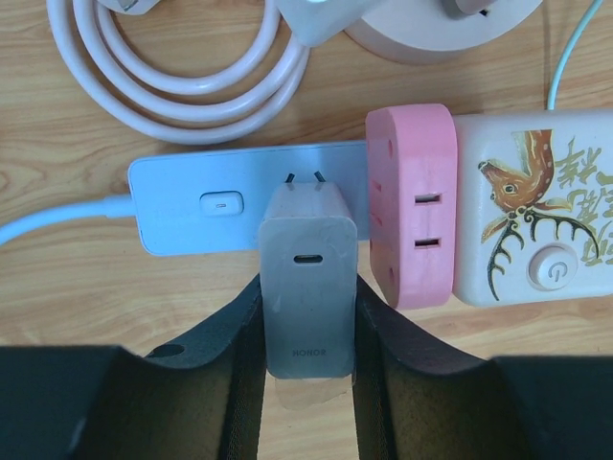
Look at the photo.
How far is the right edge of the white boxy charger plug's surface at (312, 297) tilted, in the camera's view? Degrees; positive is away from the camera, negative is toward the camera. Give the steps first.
Normal (right, down, forward): (-0.01, 0.26, -0.97)
Result: 1
